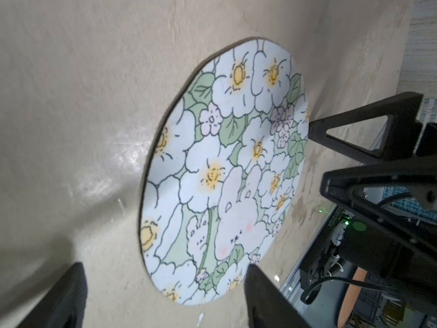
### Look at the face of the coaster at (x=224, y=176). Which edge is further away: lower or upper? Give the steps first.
Normal (right, down, forward): [0.73, 0.29, -0.62]
Result: Lower.

